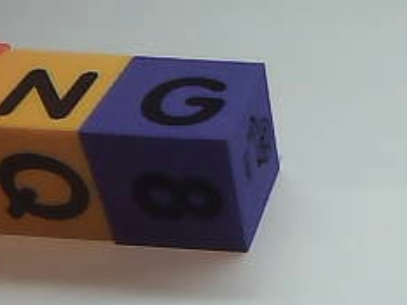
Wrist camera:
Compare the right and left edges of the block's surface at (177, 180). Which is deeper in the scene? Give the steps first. Normal (right, down, forward): (-0.30, 0.58, -0.76)
Result: Left.
